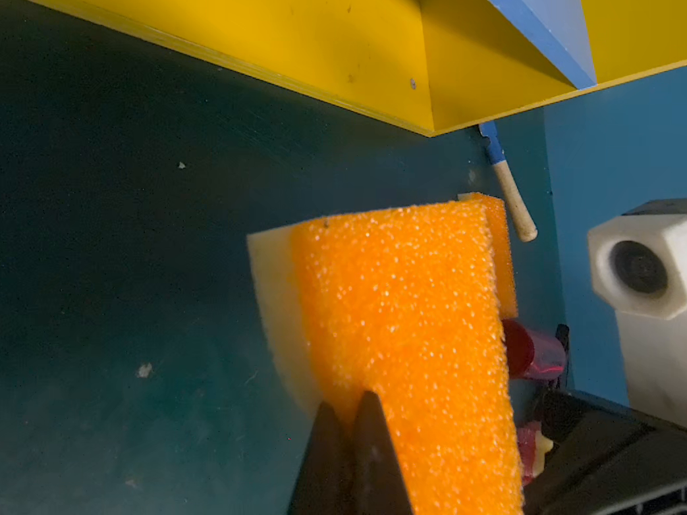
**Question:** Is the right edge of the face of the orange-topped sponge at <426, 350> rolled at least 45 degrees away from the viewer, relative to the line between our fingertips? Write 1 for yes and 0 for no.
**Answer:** 0

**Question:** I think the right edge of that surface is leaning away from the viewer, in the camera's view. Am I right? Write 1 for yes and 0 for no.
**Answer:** 1

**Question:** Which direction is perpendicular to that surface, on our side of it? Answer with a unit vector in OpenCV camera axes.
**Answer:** x=0.50, y=-0.02, z=-0.87

